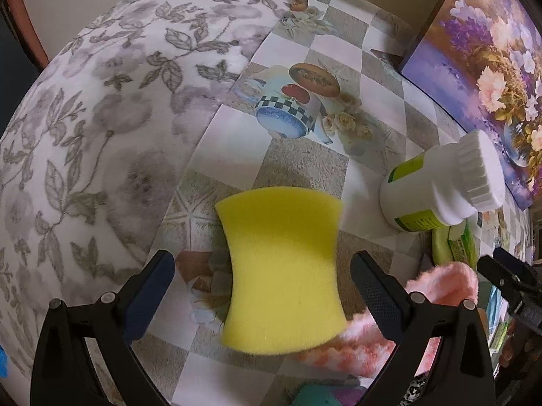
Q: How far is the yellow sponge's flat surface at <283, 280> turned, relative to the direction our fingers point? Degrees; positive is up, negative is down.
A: 28
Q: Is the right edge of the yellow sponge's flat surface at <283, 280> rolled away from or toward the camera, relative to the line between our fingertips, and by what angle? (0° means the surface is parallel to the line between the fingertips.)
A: Away from the camera by 8 degrees.
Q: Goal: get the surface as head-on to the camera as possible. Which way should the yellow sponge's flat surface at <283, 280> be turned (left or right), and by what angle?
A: Turn it left by 15 degrees.
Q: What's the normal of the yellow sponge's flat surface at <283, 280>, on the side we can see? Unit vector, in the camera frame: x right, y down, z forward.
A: (0.20, -0.17, -0.97)
